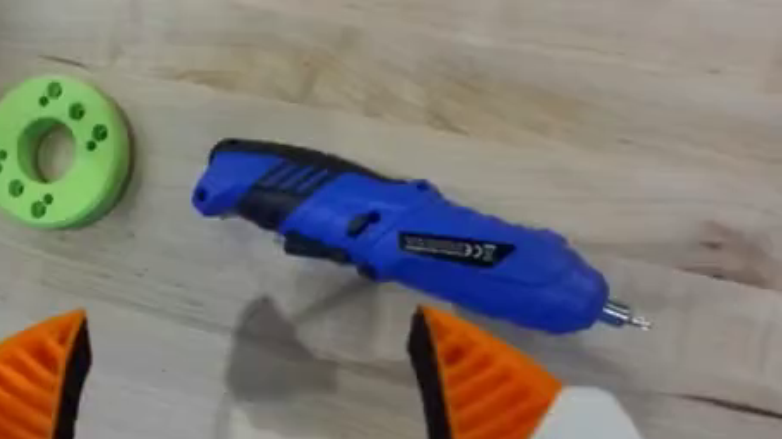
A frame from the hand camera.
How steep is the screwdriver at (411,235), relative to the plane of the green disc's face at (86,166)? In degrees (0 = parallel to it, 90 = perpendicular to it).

11°

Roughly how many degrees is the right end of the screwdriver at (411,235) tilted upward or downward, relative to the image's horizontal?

down by 21°

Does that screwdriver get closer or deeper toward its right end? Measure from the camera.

closer

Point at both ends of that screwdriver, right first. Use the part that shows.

(649,327) and (206,156)

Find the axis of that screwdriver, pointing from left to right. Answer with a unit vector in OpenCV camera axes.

[0.90, 0.36, -0.23]

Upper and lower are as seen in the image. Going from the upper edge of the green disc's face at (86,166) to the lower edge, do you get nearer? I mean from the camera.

yes

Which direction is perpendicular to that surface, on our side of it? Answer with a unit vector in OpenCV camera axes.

[0.01, -0.11, -0.99]

